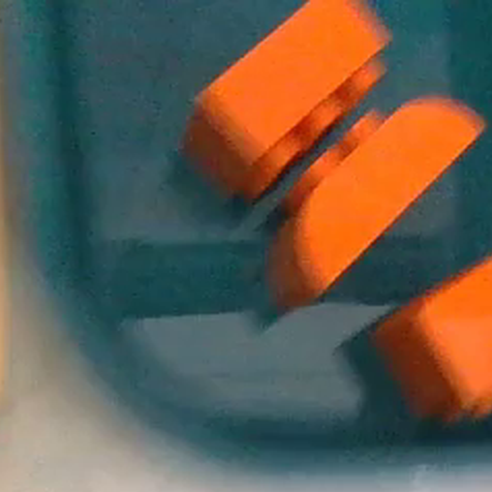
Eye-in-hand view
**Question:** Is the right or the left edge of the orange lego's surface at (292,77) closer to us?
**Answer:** left

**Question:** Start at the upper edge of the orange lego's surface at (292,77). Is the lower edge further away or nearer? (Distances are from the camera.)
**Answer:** nearer

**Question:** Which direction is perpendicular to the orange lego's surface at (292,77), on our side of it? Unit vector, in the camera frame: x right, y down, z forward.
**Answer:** (0.21, -0.27, -0.94)

